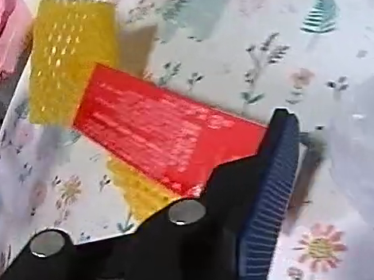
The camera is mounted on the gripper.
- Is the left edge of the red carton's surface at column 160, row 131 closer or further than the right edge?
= further
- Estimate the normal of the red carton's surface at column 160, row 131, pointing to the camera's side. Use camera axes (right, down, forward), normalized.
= x=-0.69, y=-0.24, z=-0.68
